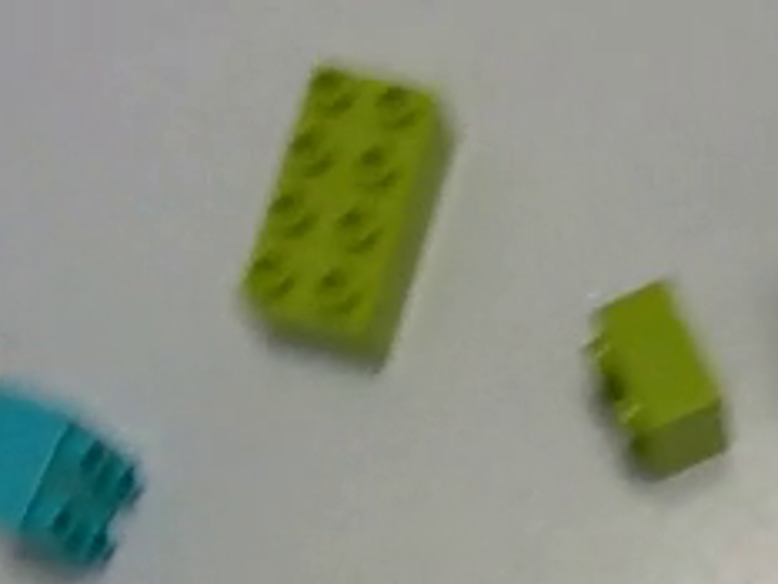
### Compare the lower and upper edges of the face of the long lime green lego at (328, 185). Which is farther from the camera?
Upper.

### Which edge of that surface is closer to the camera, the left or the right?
Right.

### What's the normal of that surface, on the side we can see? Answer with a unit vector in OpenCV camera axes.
x=-0.26, y=-0.43, z=-0.87

